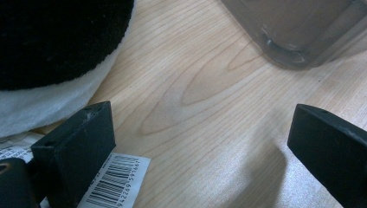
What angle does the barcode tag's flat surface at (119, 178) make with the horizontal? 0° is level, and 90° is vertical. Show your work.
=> Normal (right, down, forward): [0.10, -0.47, -0.88]
Up: [0.06, -0.44, -0.89]
Result: 3°
